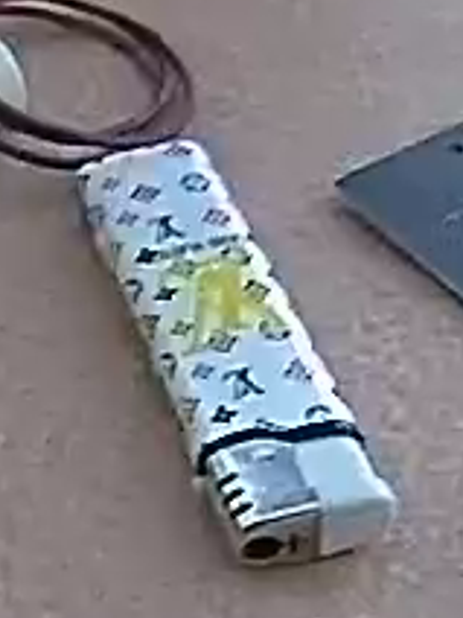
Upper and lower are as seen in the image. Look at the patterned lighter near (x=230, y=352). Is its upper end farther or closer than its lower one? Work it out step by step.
Ends: upper (x=132, y=145); lower (x=322, y=562)
Axis, lower to upper (right, down, forward): [-0.30, -0.66, 0.69]
Result: farther
